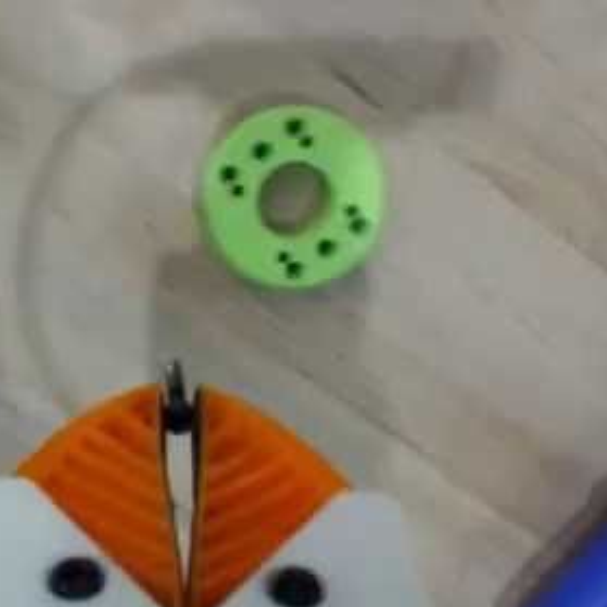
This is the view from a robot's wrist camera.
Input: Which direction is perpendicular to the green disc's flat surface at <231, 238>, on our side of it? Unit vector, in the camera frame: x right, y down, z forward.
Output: [0.15, 0.20, -0.97]
